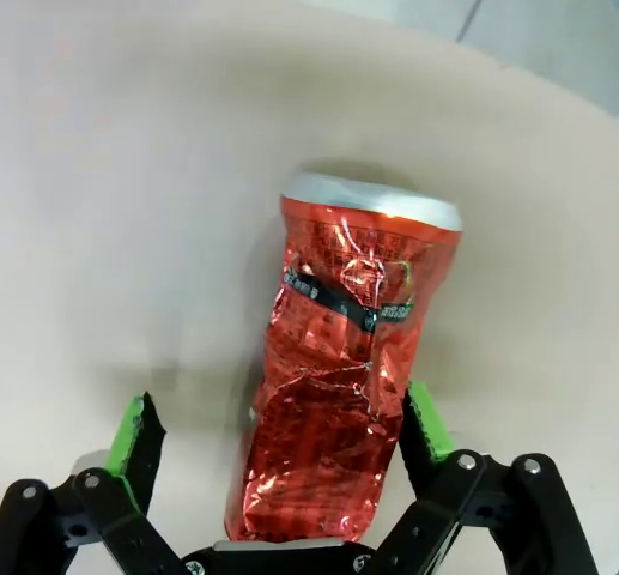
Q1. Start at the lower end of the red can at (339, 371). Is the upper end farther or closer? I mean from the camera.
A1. Closer.

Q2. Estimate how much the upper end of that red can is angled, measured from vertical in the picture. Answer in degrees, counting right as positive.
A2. 13

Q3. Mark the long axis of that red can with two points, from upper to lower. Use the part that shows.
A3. (377, 183) and (290, 557)

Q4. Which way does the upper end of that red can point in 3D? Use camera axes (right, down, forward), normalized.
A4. (0.18, -0.97, -0.15)

